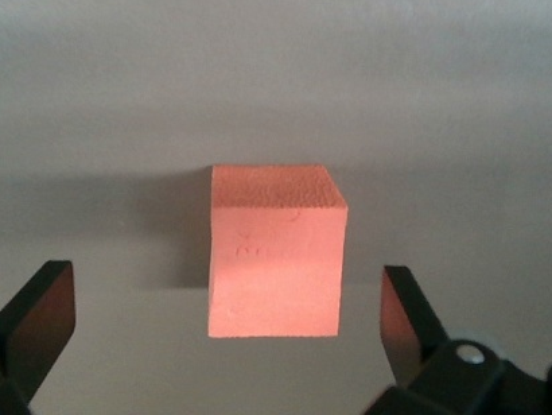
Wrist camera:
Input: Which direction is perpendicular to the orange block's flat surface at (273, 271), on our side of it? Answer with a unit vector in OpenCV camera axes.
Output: [0.09, 0.35, -0.93]
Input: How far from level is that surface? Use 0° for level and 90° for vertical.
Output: 2 deg
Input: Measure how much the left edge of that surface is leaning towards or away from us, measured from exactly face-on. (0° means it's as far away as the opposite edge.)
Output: Towards us by 6 deg
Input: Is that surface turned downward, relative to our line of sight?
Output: Yes
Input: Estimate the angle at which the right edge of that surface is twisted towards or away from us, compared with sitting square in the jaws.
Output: Away from us by 4 deg
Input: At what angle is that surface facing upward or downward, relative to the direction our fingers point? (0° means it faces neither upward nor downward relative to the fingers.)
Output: Downward by 4 deg
